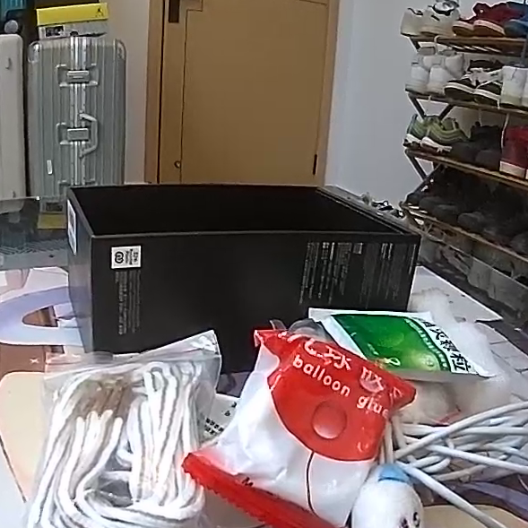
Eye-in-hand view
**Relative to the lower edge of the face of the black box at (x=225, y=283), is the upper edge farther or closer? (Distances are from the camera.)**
closer

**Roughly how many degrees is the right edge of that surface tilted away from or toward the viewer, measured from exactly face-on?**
22° away from the viewer

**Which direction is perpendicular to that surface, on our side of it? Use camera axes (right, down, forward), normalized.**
[0.41, 0.32, -0.85]

